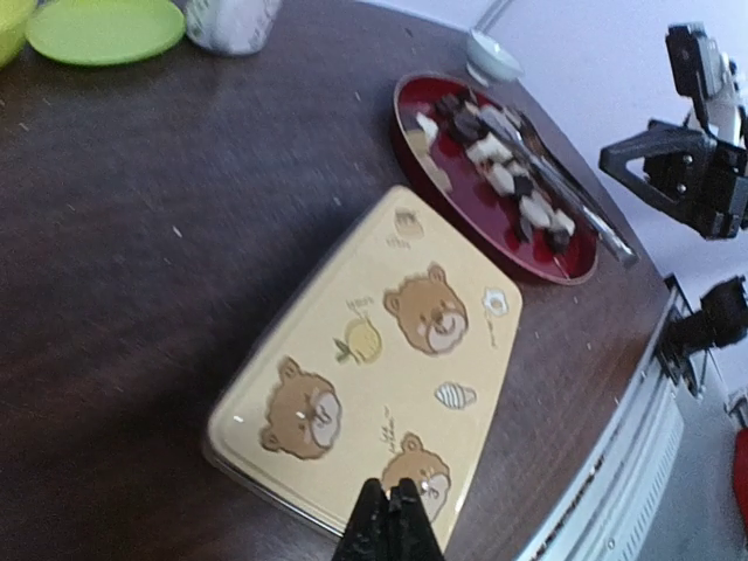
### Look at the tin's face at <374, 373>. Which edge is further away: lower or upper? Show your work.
Normal (right, down, forward): (0.46, -0.48, -0.75)
Result: The upper edge.

